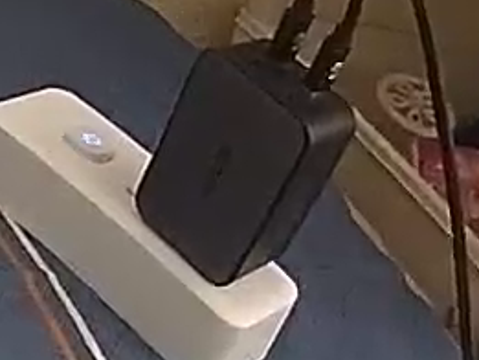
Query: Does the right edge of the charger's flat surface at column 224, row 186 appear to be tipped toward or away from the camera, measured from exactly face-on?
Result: toward
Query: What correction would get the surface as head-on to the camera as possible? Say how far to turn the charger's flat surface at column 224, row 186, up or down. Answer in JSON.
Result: {"turn": "up", "degrees": 16}
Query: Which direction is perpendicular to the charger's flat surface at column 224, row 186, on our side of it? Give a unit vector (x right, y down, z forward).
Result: [-0.45, 0.24, -0.86]
